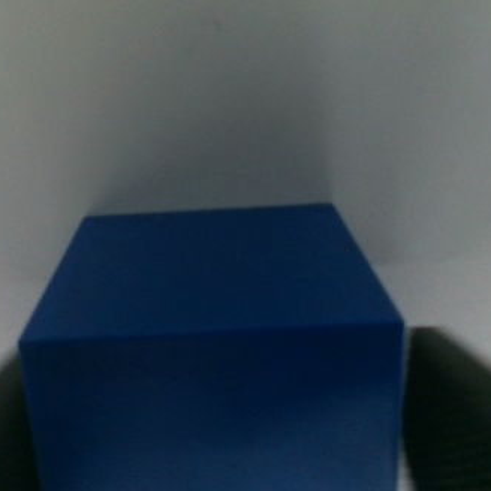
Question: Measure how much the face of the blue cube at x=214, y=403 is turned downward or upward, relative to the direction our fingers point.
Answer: 4° up.

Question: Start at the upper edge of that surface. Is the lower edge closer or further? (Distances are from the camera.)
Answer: Further.

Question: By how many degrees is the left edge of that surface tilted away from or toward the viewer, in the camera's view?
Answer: 4° toward.

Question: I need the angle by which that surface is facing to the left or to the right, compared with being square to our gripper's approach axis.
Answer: 2° right.

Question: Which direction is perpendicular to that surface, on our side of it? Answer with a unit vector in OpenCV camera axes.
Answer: [0.10, 0.33, -0.94]

